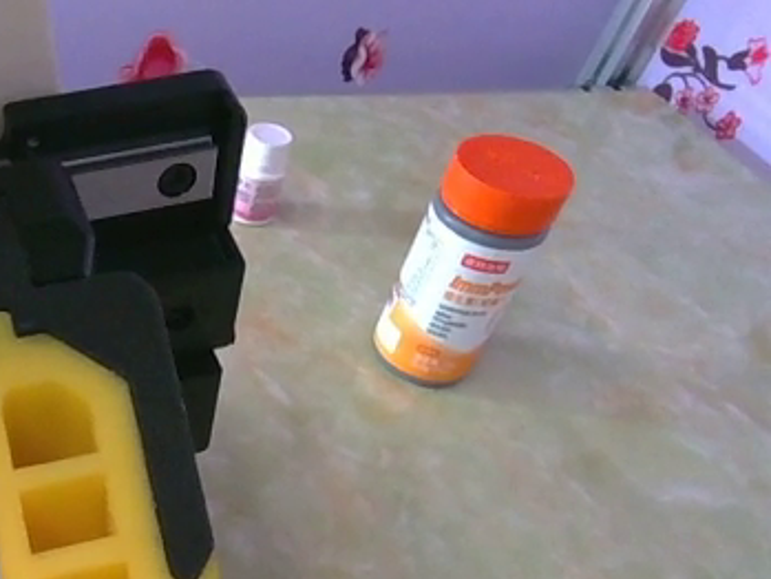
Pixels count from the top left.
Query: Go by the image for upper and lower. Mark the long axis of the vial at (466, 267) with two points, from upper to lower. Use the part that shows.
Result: (528, 141) and (410, 379)
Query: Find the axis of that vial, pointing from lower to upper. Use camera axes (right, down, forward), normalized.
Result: [0.30, -0.80, -0.52]
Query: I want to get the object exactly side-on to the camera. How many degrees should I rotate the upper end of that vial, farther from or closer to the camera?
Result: turn it 29 degrees farther from the camera
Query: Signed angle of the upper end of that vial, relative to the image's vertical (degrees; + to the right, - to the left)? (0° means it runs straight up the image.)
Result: 26
